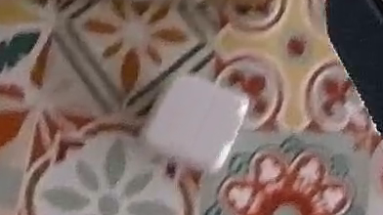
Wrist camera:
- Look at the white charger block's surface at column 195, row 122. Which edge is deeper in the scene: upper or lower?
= Upper.
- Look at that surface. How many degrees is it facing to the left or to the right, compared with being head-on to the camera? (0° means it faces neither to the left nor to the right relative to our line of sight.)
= 7° right.
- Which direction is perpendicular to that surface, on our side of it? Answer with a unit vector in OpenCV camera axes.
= x=0.11, y=-0.19, z=-0.98
